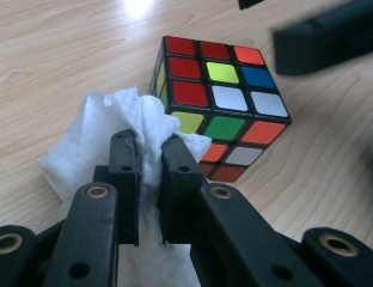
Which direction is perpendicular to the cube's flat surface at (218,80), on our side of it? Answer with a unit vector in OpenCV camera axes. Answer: x=0.30, y=-0.59, z=-0.75
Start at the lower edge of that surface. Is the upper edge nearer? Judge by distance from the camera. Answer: Nope
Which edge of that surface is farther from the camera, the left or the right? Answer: The right edge
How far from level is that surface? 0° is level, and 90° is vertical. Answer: 0 deg
